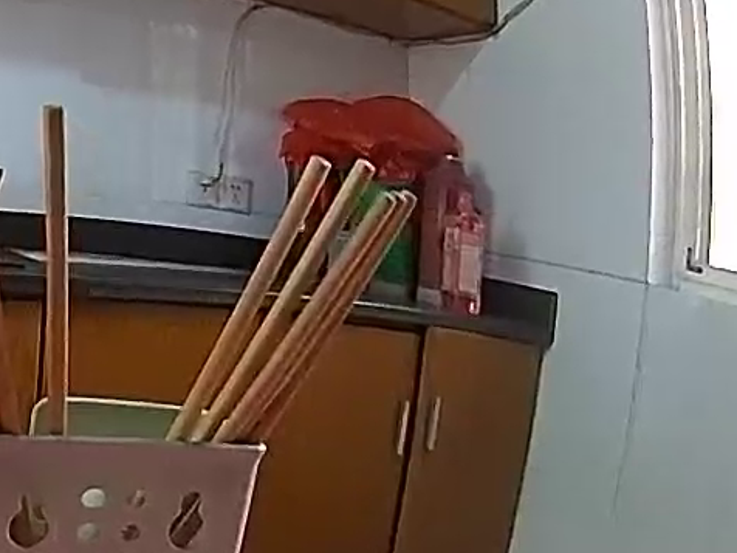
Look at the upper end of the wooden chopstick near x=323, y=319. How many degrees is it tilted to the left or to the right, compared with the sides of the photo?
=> right by 32°
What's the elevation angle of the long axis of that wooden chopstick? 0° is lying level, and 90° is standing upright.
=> 61°
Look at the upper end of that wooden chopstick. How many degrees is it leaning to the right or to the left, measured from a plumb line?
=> right by 26°
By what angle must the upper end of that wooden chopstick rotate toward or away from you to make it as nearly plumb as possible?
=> turn it away from me by 15°
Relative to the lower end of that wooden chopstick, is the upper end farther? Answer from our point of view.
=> no
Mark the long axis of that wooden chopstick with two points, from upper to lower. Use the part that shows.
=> x=403, y=188 and x=237, y=450
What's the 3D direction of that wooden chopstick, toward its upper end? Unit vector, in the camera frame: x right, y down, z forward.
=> (0.55, -0.81, -0.22)
